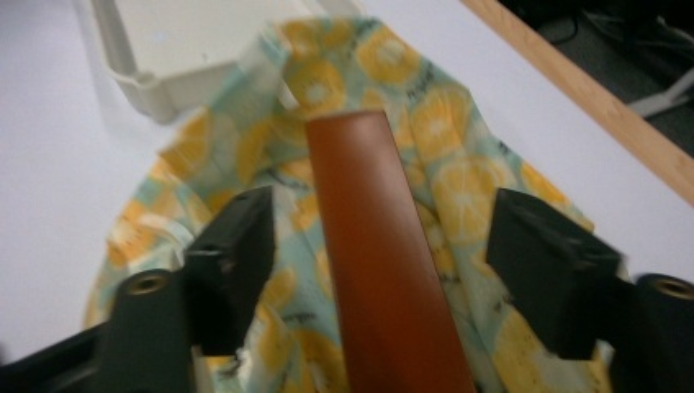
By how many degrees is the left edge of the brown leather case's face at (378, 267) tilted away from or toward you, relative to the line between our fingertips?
2 degrees toward.

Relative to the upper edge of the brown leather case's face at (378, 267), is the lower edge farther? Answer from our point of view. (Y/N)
N

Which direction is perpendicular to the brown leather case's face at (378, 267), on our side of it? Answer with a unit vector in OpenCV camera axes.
x=0.04, y=-0.52, z=-0.85

